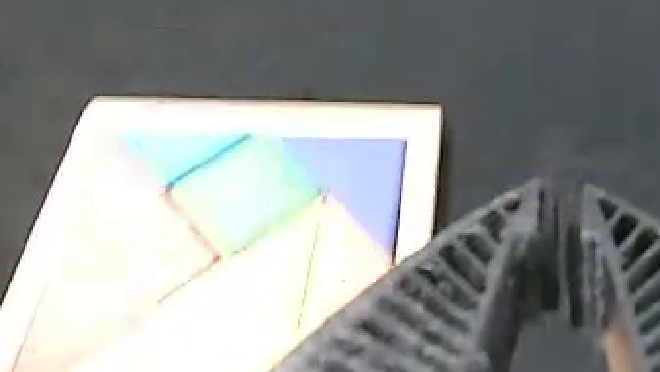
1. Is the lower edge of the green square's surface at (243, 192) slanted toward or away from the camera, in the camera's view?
toward
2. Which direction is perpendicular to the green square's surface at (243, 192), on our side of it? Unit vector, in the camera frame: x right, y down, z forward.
(-0.15, -0.51, -0.84)
